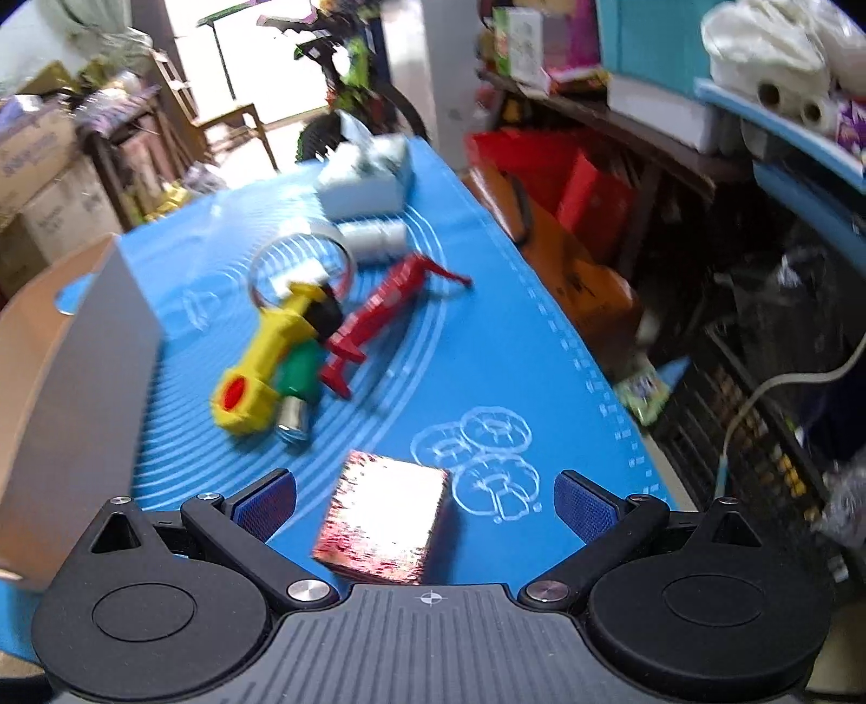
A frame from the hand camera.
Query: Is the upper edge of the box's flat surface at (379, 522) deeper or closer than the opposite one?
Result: Deeper
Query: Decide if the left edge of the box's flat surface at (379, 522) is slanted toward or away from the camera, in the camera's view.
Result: Away from the camera
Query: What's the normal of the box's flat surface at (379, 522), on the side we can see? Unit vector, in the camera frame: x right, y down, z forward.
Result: x=-0.10, y=-0.64, z=-0.76
